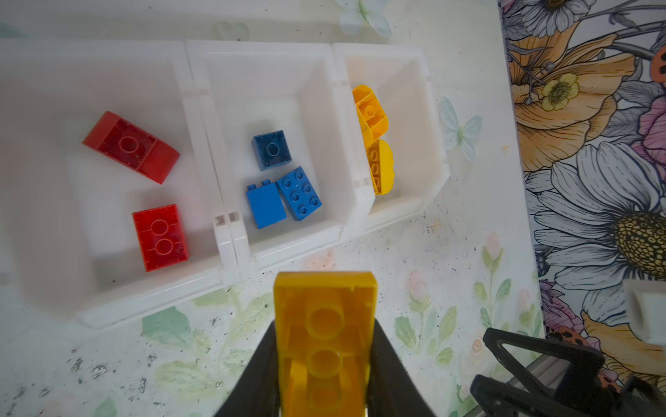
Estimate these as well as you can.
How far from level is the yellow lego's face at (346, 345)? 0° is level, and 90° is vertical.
25°.
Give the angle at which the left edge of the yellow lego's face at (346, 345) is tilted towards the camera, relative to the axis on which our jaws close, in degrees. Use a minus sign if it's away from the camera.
2
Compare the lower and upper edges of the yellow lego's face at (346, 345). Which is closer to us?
Upper.
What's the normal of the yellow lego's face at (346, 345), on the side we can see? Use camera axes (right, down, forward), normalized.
x=0.06, y=0.19, z=-0.98
